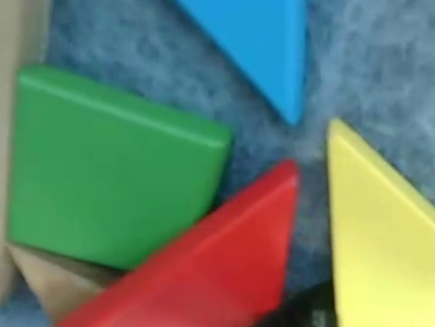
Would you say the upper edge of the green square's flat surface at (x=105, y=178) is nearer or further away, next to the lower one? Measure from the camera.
nearer

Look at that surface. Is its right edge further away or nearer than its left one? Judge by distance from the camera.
nearer

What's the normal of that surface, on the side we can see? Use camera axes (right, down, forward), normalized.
x=-0.30, y=0.43, z=-0.85

